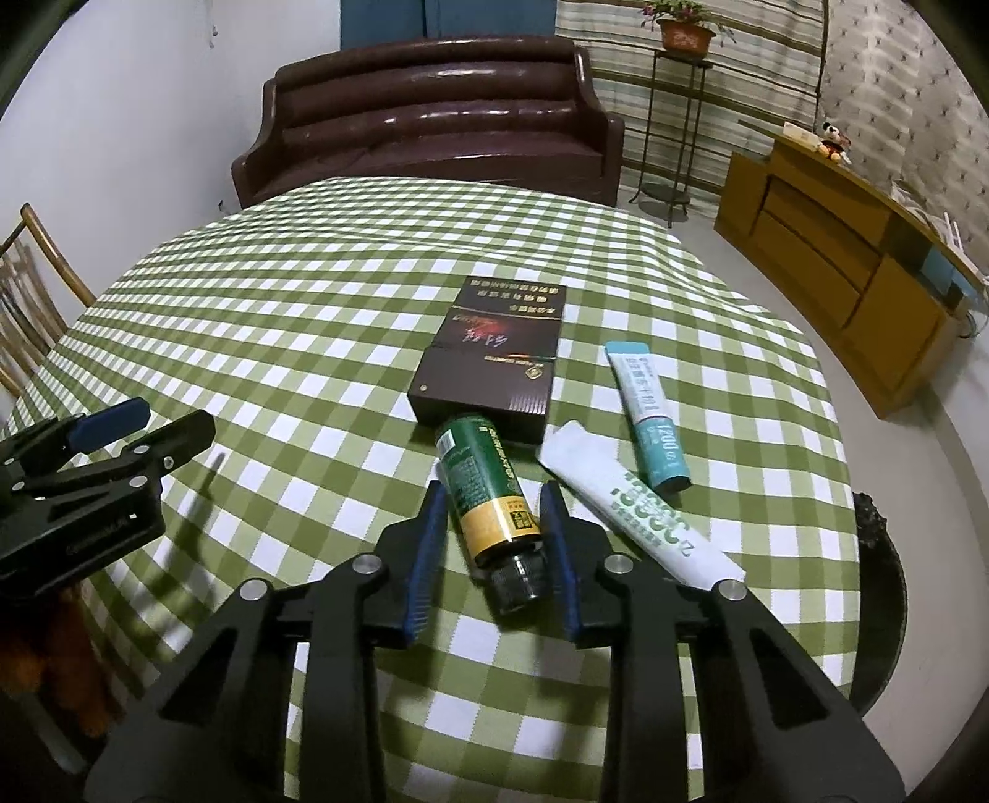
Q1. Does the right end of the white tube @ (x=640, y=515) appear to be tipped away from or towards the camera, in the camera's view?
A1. Towards.

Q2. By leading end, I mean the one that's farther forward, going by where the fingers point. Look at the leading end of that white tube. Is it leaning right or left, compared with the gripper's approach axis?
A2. Left.

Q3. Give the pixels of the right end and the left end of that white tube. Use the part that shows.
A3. (x=732, y=594) and (x=547, y=435)

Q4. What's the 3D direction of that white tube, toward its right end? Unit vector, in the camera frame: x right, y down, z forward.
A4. [0.61, 0.53, -0.59]

